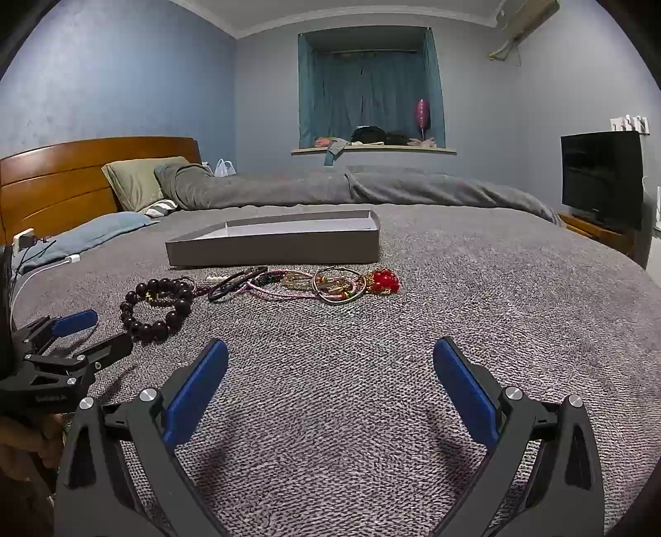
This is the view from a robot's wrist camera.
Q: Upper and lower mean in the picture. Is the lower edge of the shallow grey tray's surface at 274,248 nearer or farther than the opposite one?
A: farther
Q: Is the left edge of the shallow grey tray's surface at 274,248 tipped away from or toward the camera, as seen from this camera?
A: away from the camera
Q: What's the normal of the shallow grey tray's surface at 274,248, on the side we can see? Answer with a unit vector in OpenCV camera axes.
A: (-0.11, 0.33, -0.94)
